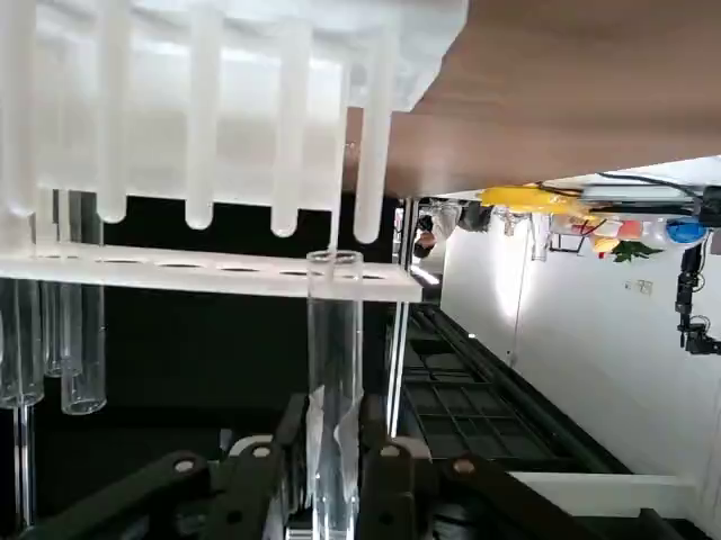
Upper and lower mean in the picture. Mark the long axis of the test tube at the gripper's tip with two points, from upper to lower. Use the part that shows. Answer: [336, 251] and [332, 539]
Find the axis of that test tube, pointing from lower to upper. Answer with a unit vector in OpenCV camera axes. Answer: (0.02, -1.00, -0.06)
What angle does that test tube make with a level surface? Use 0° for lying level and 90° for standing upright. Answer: 85°
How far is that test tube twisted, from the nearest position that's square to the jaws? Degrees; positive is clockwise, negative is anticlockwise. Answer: 1
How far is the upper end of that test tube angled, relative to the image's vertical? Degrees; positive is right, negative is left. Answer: 1
